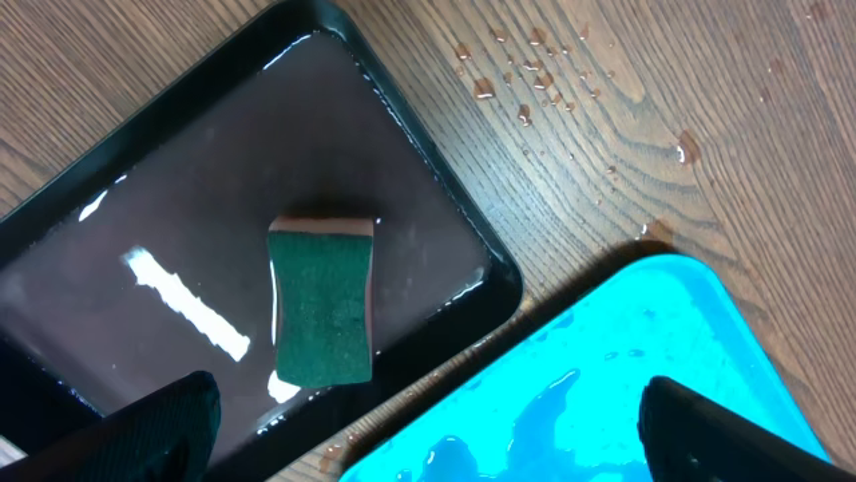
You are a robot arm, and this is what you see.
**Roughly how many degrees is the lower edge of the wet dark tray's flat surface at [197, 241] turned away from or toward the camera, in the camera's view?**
18° away

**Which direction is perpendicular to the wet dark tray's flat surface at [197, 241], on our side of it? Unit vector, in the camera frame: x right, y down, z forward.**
[0.10, 0.28, -0.95]

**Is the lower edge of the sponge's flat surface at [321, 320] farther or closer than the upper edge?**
Farther

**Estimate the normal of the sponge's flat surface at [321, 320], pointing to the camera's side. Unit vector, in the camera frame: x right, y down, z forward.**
[0.10, 0.27, -0.96]

